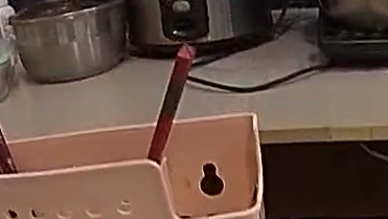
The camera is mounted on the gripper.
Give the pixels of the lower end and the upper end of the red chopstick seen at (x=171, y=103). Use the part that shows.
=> (x=153, y=162) and (x=188, y=44)
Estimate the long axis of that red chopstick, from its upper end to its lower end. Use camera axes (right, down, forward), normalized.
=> (-0.26, 0.77, 0.58)
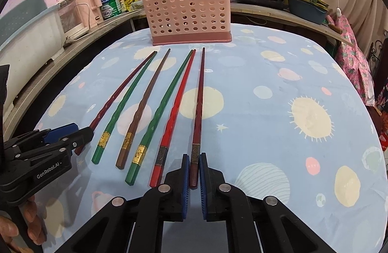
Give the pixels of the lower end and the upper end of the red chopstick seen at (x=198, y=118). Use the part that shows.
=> (x=192, y=188) and (x=203, y=47)
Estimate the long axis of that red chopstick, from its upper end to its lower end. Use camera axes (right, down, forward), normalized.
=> (-0.08, 0.81, -0.59)
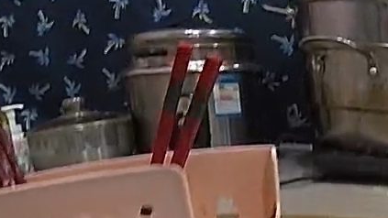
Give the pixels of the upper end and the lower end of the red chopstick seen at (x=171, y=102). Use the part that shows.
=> (x=186, y=41) and (x=156, y=164)
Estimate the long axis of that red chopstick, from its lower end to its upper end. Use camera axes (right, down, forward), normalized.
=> (0.23, -0.91, -0.33)
